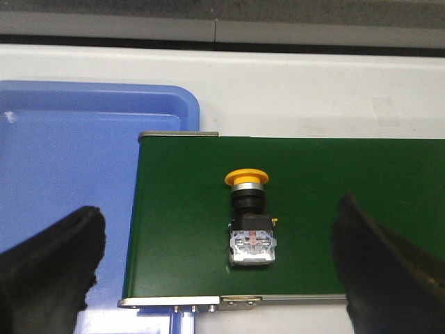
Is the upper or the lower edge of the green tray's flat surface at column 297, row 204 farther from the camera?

The upper edge

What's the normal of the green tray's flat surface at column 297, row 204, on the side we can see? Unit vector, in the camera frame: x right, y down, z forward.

(0.05, -0.44, -0.90)

